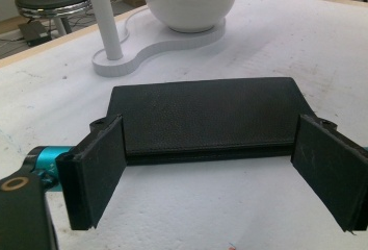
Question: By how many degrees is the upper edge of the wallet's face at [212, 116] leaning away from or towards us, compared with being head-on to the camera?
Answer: Away by 47 degrees.

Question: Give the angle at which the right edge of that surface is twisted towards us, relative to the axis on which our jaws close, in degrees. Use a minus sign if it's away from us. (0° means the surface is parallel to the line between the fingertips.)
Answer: 0

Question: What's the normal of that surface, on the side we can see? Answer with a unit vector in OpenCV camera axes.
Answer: [-0.03, -0.71, -0.71]

